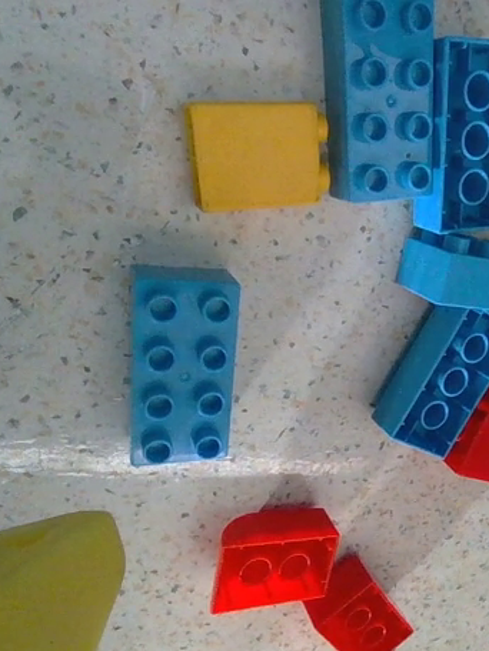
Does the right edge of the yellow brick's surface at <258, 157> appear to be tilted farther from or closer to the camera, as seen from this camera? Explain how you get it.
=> Normal (right, down, forward): (0.22, 0.32, -0.92)
Result: farther
